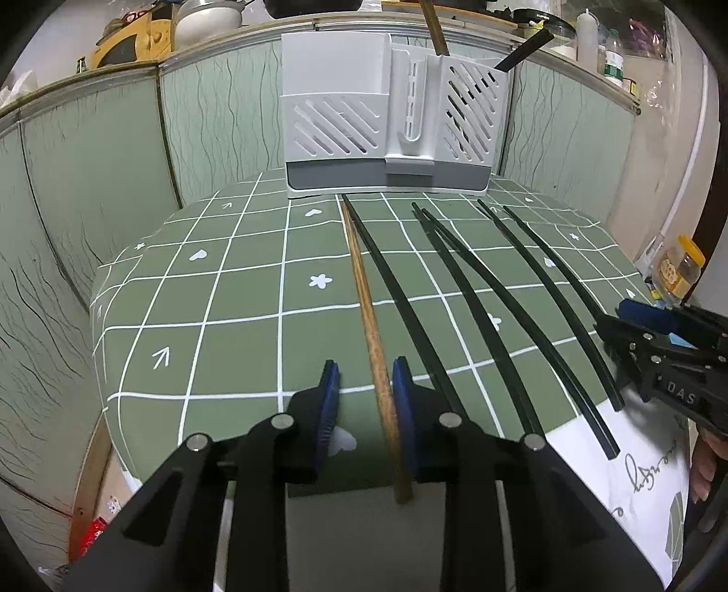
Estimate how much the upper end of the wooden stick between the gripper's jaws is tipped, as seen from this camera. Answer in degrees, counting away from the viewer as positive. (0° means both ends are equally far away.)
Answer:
47
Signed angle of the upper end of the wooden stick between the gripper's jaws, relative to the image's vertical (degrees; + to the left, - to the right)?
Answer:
12
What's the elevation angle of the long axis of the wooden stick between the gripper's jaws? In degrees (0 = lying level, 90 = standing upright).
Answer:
1 deg
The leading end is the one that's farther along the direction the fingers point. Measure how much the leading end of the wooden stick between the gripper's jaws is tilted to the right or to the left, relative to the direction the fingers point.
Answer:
to the left by 9 deg
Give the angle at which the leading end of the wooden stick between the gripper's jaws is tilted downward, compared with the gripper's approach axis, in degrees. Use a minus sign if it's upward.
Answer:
-30
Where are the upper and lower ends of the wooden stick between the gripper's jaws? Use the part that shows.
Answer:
(345, 204) and (406, 502)
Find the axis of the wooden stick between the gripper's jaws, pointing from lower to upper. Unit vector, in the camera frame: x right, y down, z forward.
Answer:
(-0.14, -0.69, 0.71)
